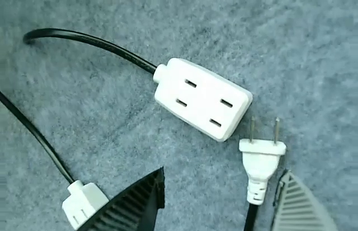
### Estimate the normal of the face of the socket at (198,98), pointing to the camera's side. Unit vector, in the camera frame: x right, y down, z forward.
x=-0.39, y=0.10, z=-0.91

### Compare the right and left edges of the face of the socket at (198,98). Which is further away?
the left edge

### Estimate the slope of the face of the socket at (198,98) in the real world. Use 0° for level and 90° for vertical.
4°

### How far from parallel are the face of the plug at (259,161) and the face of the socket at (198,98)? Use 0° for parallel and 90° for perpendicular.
11°

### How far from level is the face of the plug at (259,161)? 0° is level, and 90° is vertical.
15°

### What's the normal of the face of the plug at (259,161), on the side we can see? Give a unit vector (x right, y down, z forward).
x=-0.37, y=-0.08, z=-0.93

